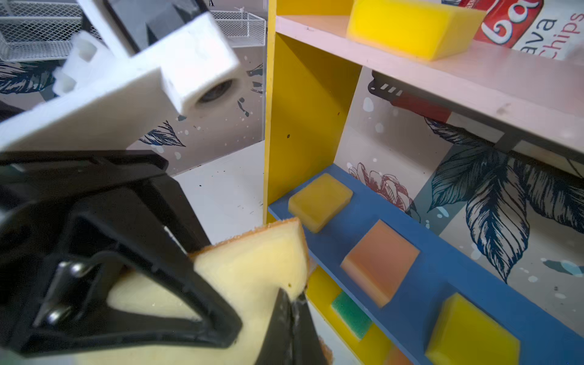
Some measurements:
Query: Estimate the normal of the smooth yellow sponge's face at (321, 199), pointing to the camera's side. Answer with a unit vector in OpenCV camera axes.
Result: x=0.09, y=-0.71, z=-0.70
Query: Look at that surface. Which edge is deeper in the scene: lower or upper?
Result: The upper edge.
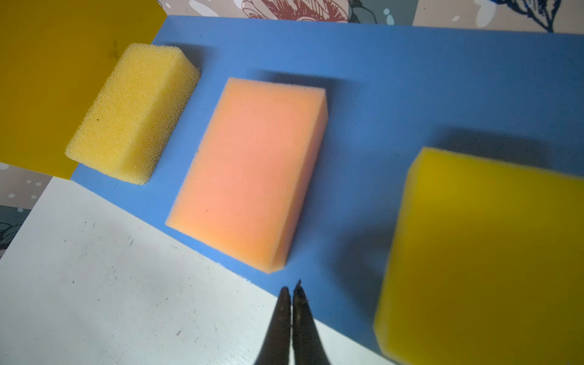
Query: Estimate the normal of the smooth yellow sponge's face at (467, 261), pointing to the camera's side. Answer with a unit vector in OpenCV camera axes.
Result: x=-0.28, y=-0.28, z=-0.92
